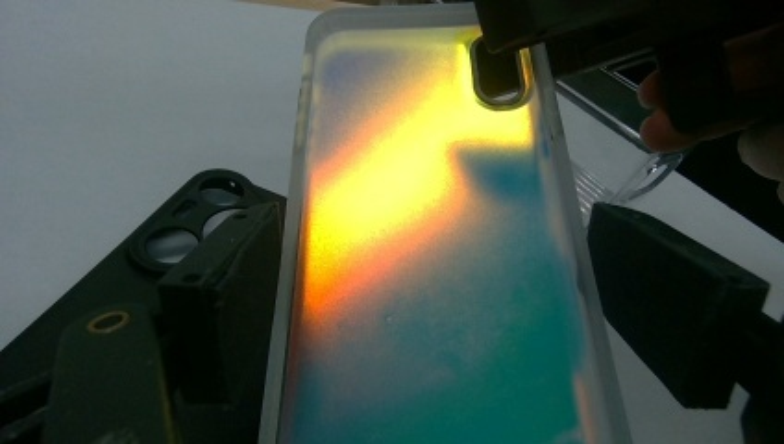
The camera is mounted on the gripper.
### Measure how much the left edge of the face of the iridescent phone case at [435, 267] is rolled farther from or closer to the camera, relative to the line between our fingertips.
farther from the camera by 5°

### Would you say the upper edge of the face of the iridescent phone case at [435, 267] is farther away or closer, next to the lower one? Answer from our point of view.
farther away

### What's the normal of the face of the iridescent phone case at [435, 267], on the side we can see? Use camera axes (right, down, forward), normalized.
x=-0.08, y=-0.34, z=-0.94

